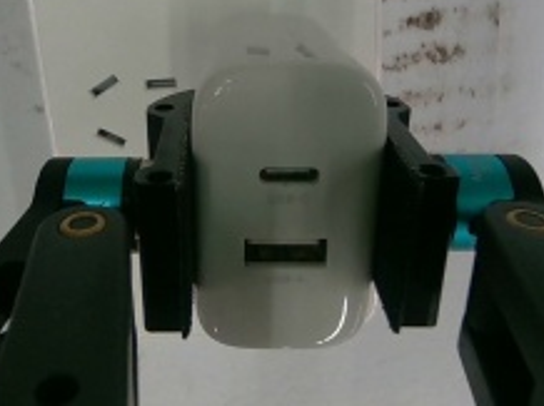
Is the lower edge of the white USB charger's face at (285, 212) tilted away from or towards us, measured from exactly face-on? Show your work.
Normal (right, down, forward): (0.10, 0.42, -0.90)
Result: Away.
